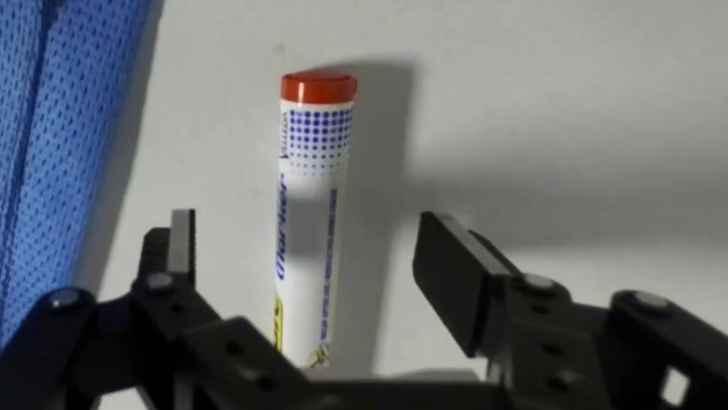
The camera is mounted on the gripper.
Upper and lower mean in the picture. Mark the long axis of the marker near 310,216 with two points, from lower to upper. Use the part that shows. 299,367 and 320,69
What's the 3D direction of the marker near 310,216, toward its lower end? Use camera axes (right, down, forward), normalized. [-0.10, 0.92, 0.37]
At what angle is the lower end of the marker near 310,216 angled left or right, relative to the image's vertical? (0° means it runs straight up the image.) left by 4°
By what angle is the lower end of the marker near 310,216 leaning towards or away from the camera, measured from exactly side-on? away by 24°
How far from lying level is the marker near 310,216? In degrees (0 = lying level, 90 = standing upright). 2°
